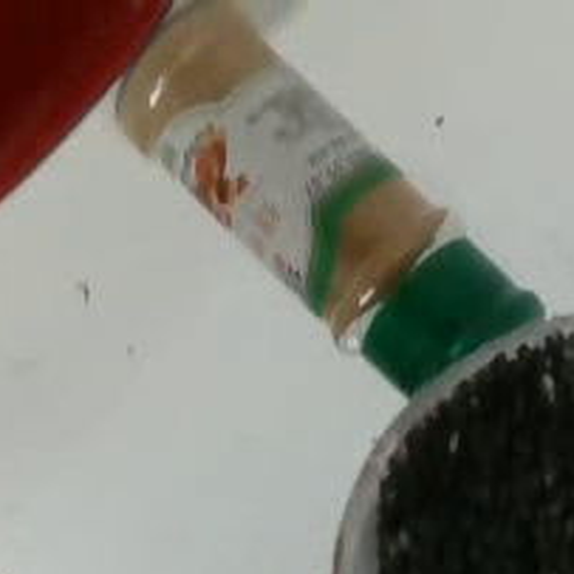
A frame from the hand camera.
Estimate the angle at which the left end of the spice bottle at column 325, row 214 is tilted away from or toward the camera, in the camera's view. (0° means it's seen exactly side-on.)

away by 22 degrees

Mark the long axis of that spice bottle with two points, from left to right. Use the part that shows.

column 148, row 46 and column 493, row 371

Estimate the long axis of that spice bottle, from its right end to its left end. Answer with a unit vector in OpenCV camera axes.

x=-0.68, y=-0.63, z=0.37

